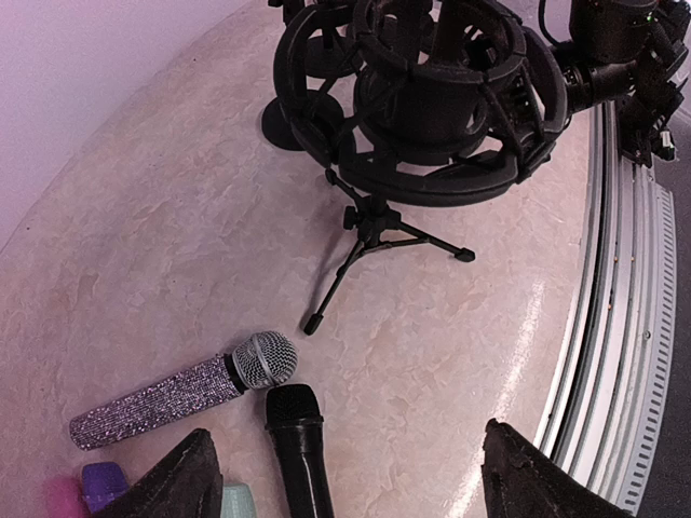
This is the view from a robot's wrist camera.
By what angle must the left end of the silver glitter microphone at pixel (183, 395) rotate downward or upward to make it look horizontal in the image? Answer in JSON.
{"turn": "up", "degrees": 22}
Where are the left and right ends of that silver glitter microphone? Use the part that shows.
(71, 438) and (294, 347)
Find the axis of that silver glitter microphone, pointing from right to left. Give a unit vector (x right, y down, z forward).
x=-0.90, y=0.40, z=-0.14
